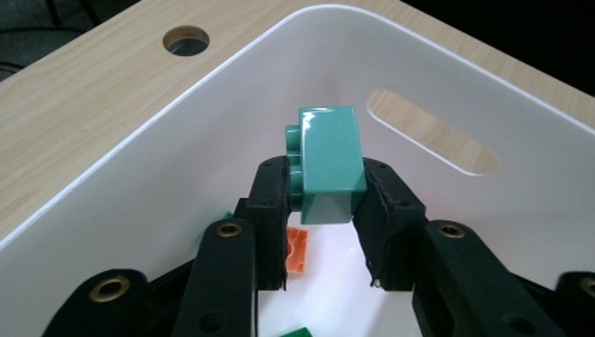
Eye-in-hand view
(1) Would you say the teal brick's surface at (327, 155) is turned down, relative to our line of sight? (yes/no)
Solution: no
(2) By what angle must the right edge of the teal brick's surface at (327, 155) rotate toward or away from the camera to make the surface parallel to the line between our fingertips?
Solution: turn it toward the camera by 2 deg
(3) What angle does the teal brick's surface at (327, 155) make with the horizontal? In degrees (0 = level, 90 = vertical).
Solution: 8 deg
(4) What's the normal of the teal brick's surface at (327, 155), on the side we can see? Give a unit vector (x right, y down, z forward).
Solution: [0.03, -0.40, -0.92]
